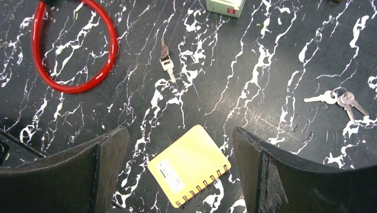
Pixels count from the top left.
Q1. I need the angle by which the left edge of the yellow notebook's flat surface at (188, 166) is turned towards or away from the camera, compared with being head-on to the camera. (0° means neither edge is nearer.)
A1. 11° away

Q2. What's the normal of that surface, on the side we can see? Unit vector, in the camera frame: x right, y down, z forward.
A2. x=-0.19, y=-0.20, z=-0.96

